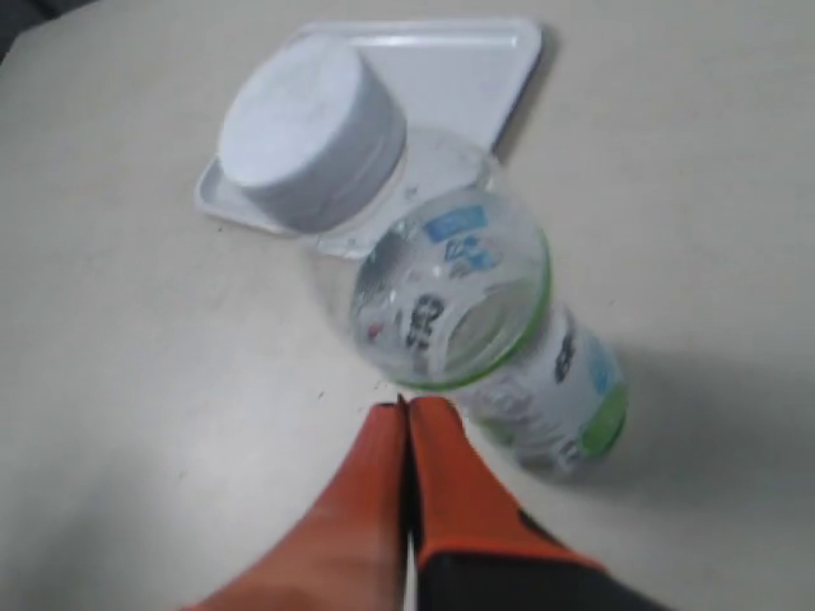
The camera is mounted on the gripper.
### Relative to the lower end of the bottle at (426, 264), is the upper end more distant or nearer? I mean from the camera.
nearer

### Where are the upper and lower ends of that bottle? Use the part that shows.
(257, 70) and (595, 459)

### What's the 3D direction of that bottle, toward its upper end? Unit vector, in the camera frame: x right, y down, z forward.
(-0.50, -0.50, -0.71)

